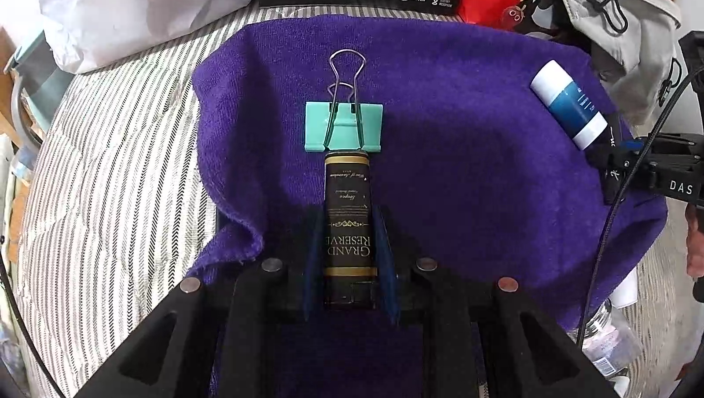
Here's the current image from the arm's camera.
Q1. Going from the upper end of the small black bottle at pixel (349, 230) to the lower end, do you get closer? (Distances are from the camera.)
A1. Yes

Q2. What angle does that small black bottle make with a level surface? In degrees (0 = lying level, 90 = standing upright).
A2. 3°

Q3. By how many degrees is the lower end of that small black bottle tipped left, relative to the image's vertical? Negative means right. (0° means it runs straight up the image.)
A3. -3

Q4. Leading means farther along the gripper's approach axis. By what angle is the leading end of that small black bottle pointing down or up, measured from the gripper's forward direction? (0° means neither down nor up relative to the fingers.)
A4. Up by 40°

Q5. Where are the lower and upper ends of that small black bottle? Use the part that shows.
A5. (352, 309) and (345, 150)

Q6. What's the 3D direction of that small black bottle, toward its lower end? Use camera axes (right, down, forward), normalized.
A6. [0.05, 0.92, -0.39]

